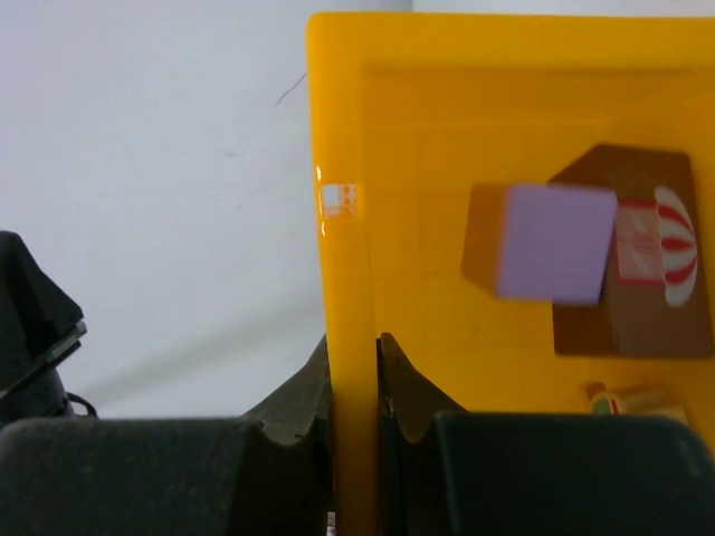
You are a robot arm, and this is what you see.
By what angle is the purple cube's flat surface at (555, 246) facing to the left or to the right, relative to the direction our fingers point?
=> Left by 3 deg.
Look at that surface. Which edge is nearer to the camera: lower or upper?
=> Upper.
